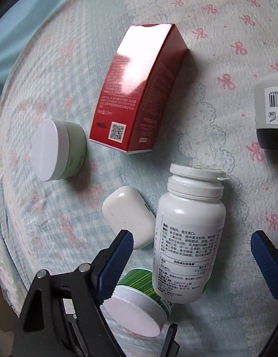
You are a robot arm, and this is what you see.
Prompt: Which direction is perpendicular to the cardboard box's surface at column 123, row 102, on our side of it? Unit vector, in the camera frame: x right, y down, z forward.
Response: x=-0.49, y=0.21, z=-0.85

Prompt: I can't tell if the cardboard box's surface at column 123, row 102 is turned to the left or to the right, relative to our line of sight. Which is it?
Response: Left

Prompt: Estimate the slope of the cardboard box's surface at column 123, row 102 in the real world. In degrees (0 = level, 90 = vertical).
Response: 4°

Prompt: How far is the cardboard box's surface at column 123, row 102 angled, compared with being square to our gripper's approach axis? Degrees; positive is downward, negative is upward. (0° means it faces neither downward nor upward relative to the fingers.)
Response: 0

